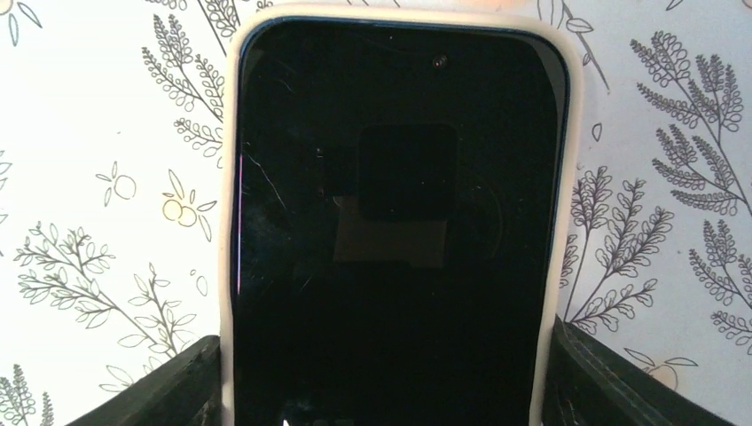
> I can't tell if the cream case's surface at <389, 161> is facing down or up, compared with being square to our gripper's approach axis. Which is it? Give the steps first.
Normal (right, down, forward): [0.02, 0.11, -0.99]
Fingers: [0.03, -0.42, 0.91]
Result: up
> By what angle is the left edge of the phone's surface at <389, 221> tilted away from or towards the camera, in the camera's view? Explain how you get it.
Normal (right, down, forward): [0.01, 0.10, -1.00]
Result: 3 deg towards the camera
